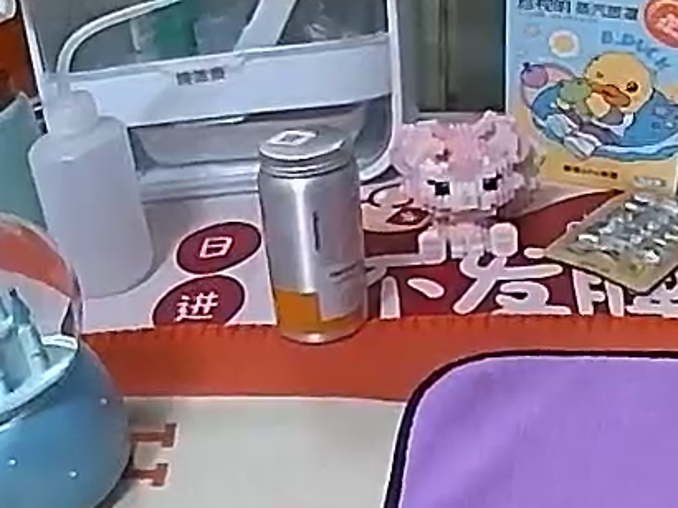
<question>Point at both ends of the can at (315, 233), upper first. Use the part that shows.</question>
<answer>(304, 126) and (327, 341)</answer>
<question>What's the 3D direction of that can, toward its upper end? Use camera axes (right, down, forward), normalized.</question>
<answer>[-0.10, -0.91, -0.41]</answer>
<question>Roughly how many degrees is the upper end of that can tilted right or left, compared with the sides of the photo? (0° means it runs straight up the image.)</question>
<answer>left by 6 degrees</answer>
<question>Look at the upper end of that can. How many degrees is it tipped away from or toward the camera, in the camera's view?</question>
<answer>toward the camera by 23 degrees</answer>
